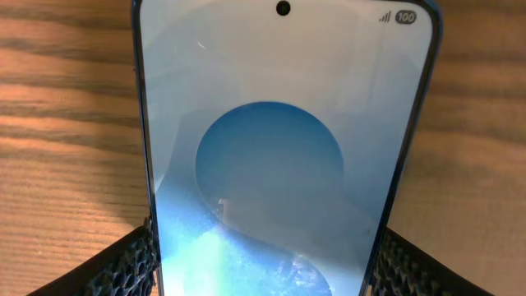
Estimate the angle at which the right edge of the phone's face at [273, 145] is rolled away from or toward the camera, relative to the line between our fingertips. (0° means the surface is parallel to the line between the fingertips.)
3 degrees toward
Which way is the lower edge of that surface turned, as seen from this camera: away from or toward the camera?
Away
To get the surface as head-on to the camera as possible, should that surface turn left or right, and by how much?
Turn it 1 degree right
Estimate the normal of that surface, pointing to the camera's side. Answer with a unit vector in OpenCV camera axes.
[-0.06, 0.35, -0.94]
